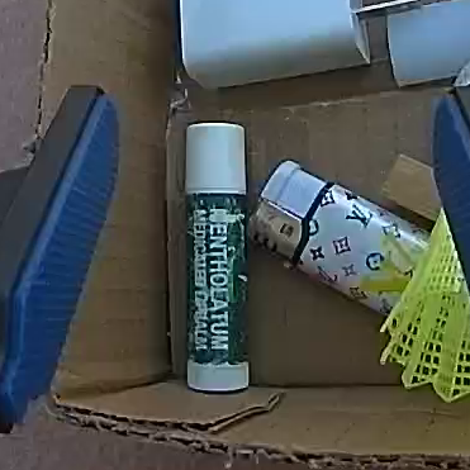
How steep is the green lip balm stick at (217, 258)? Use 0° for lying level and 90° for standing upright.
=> 2°.
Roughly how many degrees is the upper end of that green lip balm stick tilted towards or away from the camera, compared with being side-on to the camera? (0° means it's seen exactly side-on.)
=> 0°.
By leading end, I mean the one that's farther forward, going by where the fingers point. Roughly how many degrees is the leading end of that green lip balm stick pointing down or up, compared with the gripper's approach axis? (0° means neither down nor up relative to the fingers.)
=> 50° up.
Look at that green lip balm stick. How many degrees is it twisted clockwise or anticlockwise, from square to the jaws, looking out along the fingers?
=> 0°.
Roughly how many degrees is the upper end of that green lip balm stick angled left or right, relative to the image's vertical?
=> 1° right.
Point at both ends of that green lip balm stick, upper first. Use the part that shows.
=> (219, 122) and (216, 393)
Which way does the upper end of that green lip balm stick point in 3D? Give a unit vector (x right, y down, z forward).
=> (0.01, -1.00, 0.02)
